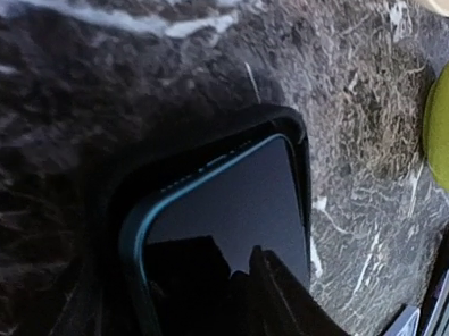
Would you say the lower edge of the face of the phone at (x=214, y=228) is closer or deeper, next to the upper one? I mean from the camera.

deeper

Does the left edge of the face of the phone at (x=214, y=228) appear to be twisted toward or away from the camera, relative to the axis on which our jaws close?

toward the camera

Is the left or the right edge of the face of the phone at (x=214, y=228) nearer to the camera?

the left edge

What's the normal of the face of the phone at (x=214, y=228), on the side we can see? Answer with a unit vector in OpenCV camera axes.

(0.73, 0.15, -0.67)

